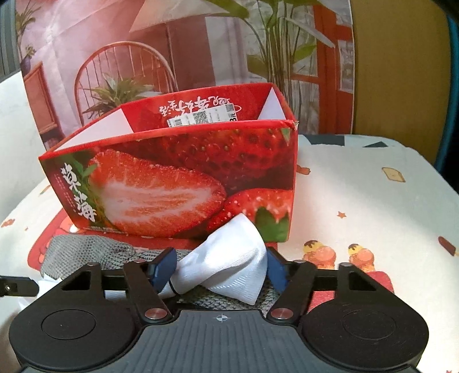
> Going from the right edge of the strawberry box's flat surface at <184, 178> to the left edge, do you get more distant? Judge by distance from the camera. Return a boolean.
True
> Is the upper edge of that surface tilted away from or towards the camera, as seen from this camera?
Towards the camera.
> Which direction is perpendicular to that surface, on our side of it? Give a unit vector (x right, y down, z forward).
(-0.13, 0.57, -0.81)
